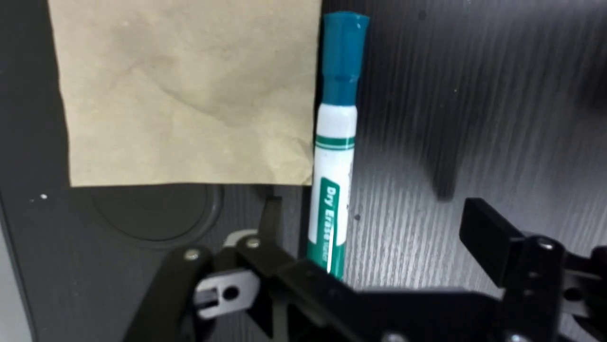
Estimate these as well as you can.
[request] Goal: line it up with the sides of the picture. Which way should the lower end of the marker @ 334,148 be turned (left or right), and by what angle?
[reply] turn it 5 deg right
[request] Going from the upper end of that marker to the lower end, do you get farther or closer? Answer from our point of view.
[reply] farther
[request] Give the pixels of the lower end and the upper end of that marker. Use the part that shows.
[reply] 324,277 and 346,11
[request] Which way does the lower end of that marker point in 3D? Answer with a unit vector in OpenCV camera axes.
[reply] (-0.05, 0.95, 0.31)
